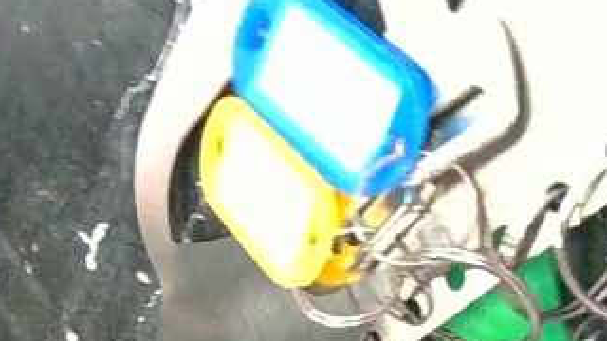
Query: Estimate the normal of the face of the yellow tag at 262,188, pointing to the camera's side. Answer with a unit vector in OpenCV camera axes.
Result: (-0.71, 0.03, -0.70)
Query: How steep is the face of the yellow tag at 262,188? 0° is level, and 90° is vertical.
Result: 8 degrees
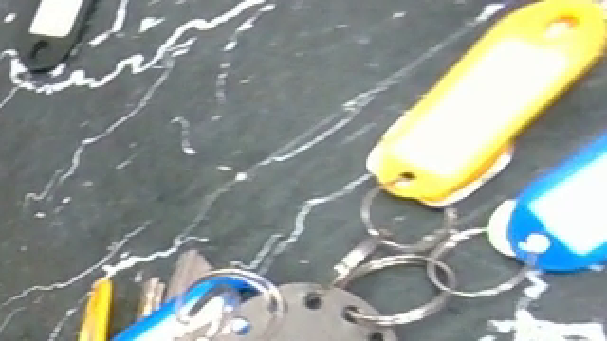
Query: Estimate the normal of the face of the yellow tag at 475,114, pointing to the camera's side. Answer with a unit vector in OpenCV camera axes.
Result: (-0.22, -0.40, -0.89)
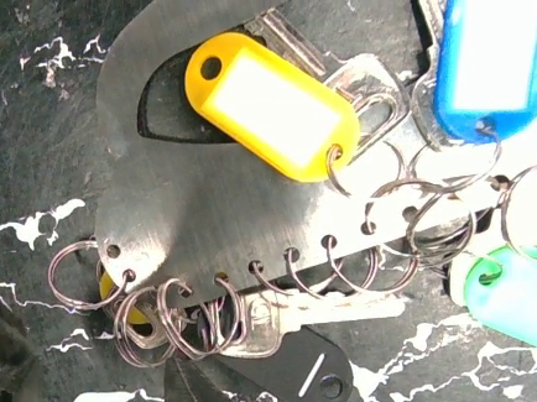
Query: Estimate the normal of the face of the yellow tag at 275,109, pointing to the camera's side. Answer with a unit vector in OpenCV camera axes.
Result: (-0.13, -0.01, -0.99)
